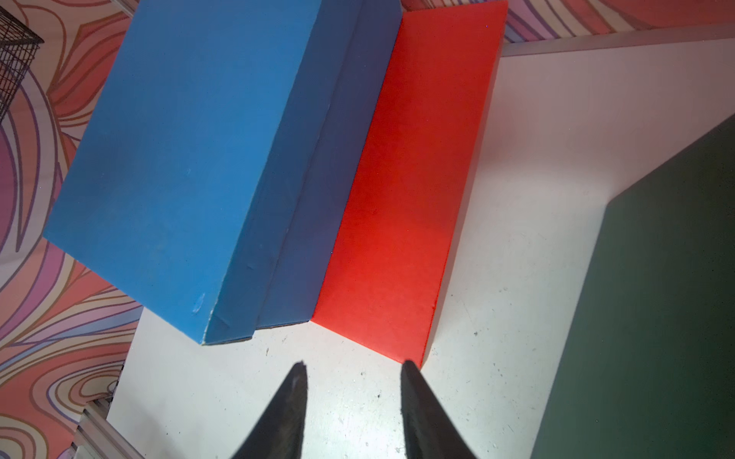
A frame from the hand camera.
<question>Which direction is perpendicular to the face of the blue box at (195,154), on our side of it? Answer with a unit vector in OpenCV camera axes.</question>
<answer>x=-0.31, y=-0.24, z=-0.92</answer>
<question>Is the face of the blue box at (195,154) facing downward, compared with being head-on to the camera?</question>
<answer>no</answer>
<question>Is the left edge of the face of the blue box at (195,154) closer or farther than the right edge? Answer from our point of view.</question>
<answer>farther</answer>
